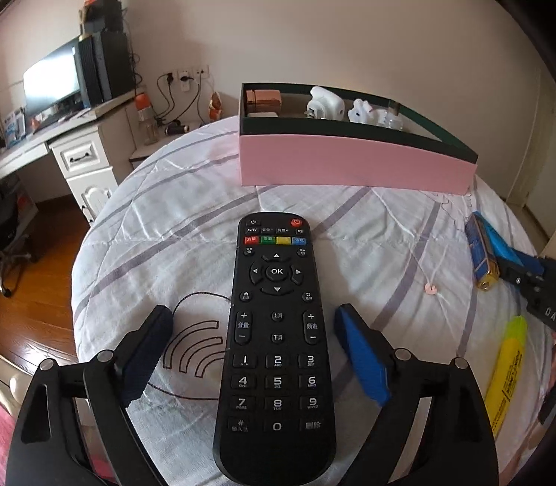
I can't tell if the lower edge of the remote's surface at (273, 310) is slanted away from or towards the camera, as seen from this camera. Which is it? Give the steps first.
Normal (right, down, forward): (0.06, -0.70, -0.71)
Result: towards the camera
